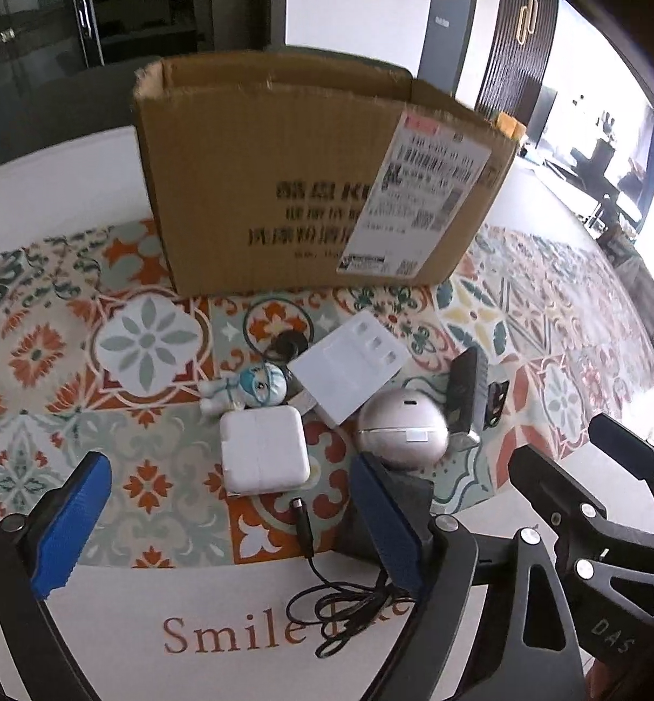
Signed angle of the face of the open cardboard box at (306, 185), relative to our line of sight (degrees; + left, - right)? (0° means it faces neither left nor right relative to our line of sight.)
-17
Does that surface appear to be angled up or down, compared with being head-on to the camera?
Down
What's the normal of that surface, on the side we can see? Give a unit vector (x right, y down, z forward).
(0.23, 0.86, -0.46)
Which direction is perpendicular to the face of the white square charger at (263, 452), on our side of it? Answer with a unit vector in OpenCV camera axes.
(0.23, -0.50, -0.83)
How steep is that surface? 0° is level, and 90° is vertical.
0 degrees
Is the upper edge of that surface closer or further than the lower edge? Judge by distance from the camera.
Further
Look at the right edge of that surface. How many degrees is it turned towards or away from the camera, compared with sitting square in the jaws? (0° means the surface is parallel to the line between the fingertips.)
2 degrees towards the camera
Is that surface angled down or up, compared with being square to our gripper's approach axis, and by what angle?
43 degrees up
